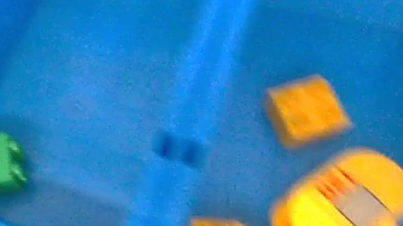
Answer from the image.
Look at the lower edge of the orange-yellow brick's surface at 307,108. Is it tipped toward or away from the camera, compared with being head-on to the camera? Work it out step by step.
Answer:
Normal (right, down, forward): x=0.06, y=-0.34, z=-0.94
Result: Toward.
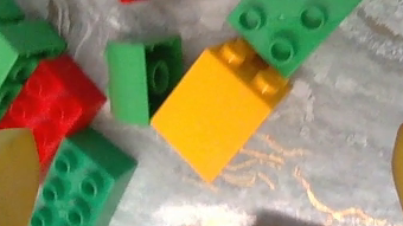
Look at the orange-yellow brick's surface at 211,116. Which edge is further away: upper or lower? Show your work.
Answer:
Normal (right, down, forward): x=-0.40, y=0.27, z=-0.88
Result: Lower.
